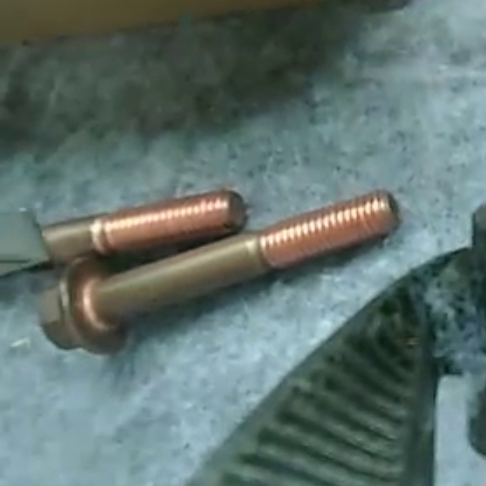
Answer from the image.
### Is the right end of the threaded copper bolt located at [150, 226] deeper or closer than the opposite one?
Closer

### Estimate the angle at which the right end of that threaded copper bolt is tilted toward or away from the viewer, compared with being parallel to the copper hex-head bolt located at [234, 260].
0°

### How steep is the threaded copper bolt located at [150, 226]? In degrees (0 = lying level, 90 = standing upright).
7°

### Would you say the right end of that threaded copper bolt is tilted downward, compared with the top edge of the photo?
No

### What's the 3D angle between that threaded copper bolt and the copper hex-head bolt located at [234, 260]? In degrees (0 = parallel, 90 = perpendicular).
9°

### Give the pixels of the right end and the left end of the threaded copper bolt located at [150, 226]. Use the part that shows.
[246, 209] and [44, 245]

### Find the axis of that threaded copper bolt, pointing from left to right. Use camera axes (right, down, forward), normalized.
[0.90, -0.14, -0.42]

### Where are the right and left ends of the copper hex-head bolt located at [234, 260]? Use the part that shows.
[397, 205] and [40, 325]

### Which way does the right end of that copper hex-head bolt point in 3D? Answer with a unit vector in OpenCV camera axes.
[0.85, -0.28, -0.43]

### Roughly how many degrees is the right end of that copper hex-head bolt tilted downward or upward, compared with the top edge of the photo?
Up by 18°

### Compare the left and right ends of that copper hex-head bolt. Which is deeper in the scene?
Left

